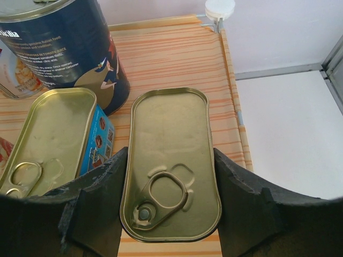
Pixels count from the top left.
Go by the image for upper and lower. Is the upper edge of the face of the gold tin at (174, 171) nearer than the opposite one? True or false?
false
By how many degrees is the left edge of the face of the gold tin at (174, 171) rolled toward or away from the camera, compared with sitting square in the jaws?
away by 7°
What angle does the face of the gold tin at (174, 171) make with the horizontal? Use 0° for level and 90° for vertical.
4°
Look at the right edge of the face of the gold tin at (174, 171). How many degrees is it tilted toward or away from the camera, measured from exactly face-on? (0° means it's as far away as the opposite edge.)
toward by 7°
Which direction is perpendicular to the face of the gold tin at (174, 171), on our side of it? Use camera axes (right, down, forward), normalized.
x=-0.12, y=-0.53, z=-0.84
